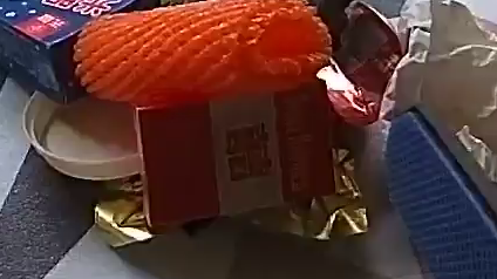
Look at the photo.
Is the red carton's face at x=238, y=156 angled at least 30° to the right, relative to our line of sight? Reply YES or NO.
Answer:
NO
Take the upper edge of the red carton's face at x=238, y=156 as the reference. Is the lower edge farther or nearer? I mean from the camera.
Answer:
Farther
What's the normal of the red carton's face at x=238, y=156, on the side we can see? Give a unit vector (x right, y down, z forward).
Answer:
x=0.25, y=0.19, z=-0.95
